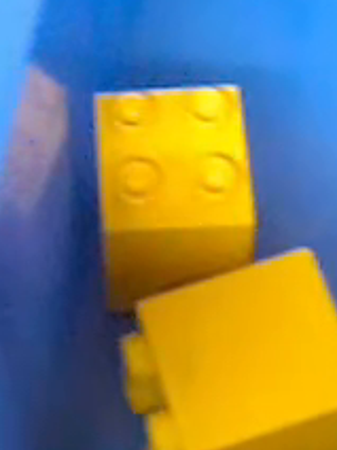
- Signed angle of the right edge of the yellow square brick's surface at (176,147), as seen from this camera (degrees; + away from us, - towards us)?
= 3
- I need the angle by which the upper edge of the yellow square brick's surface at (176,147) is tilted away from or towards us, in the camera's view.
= 22° away.
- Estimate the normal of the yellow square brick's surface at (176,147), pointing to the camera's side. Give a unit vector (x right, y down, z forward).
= (0.05, -0.33, -0.94)
